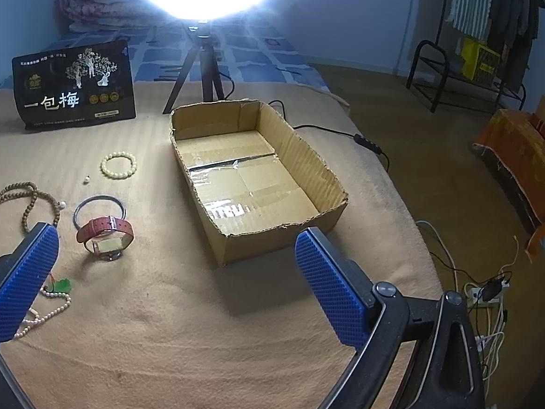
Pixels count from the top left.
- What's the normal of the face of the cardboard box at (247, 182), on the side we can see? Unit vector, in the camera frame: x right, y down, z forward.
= (0.21, -0.67, -0.72)
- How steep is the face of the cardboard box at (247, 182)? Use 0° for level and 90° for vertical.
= 0 degrees
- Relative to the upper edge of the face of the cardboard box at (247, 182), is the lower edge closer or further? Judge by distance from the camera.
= closer
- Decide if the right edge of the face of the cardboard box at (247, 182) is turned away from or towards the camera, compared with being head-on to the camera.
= away from the camera
